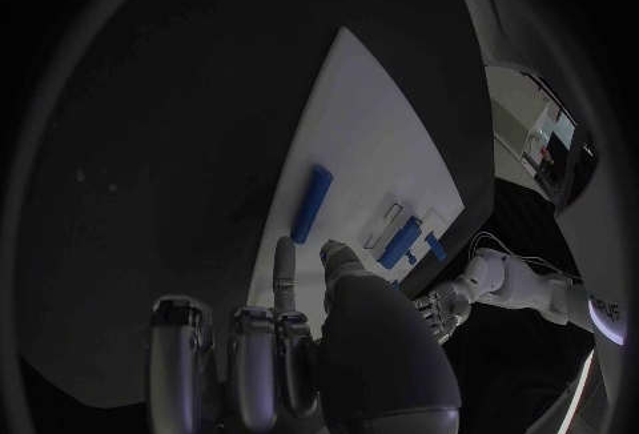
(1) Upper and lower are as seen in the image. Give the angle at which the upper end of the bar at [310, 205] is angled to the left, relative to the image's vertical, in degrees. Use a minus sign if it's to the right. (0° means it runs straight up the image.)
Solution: -22
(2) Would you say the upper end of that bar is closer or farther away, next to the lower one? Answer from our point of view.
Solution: closer
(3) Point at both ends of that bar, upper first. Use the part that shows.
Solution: [326, 168] and [295, 242]
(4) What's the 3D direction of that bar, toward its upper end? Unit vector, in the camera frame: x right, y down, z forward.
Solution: [0.43, -0.77, -0.47]
